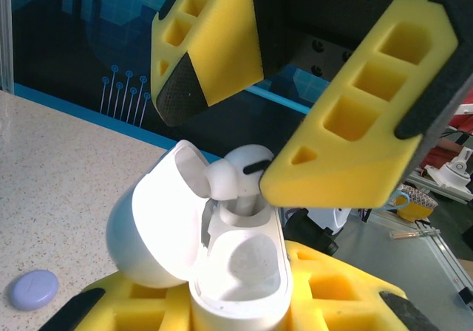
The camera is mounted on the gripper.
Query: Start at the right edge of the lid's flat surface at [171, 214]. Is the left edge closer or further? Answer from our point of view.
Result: Closer.
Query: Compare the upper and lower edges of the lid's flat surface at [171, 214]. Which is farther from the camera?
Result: The upper edge.
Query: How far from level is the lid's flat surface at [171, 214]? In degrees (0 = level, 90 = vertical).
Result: 28 degrees.
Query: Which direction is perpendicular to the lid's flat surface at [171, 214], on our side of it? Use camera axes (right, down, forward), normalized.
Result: x=0.74, y=-0.48, z=-0.47
